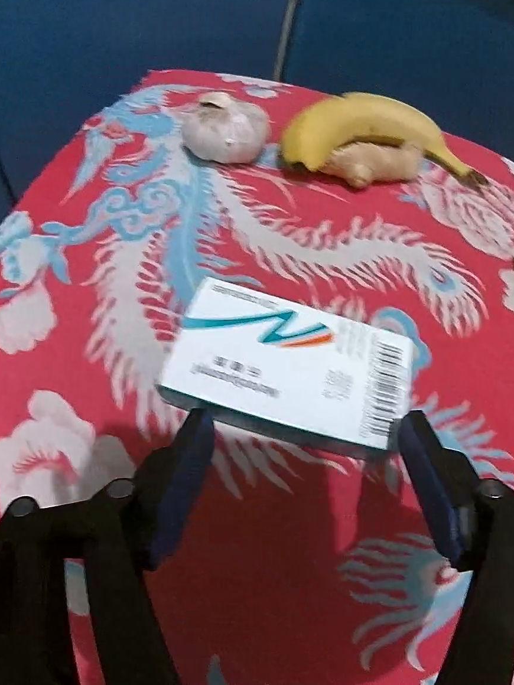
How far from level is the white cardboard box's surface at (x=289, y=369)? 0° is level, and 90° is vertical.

1 degree

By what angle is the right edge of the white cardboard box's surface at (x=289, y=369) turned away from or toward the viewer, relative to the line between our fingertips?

11 degrees away

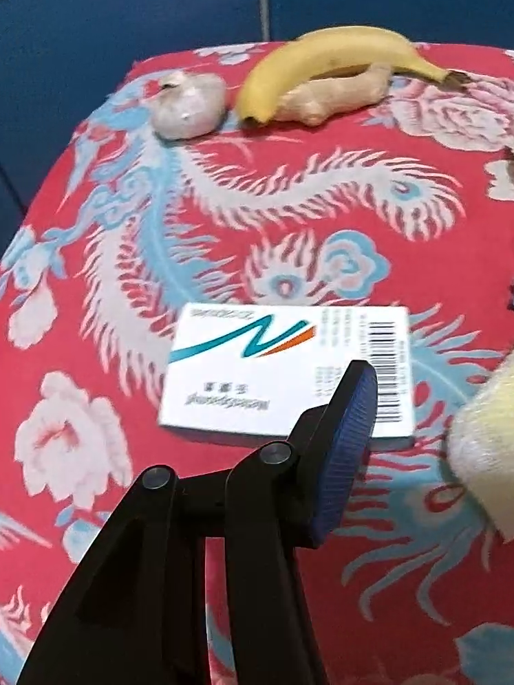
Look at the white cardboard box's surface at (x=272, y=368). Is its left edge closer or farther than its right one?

Farther

